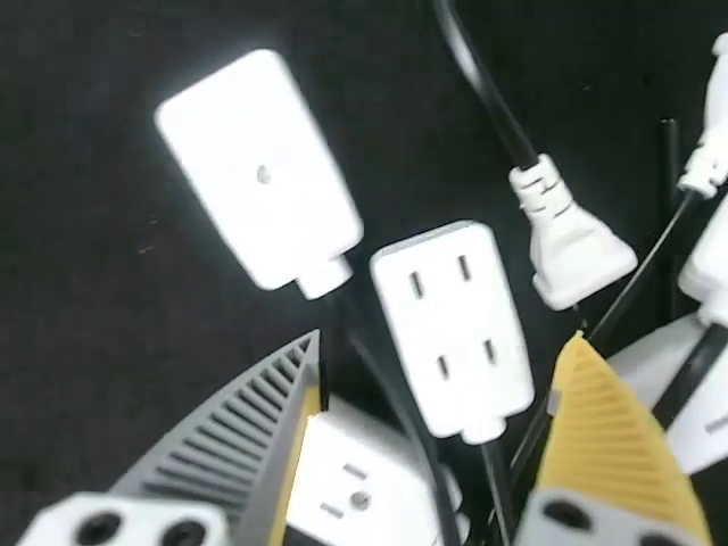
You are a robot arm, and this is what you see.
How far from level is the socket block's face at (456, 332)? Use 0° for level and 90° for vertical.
3°
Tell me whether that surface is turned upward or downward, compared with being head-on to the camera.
Down
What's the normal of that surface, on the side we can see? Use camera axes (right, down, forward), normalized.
(0.00, 0.20, -0.98)
